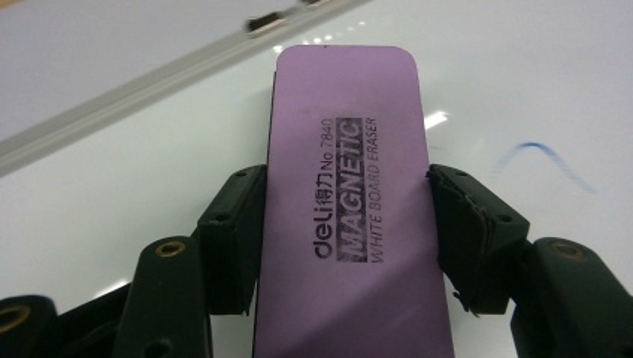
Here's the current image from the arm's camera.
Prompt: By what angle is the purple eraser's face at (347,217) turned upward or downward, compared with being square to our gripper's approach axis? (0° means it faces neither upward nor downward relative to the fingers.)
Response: 39 deg upward

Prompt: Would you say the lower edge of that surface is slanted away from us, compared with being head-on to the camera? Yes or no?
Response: no

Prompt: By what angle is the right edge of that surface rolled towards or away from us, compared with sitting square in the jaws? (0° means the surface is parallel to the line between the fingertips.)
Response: 2 deg away from us

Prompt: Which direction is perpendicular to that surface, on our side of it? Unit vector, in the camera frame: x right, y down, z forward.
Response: [0.03, -0.36, -0.93]

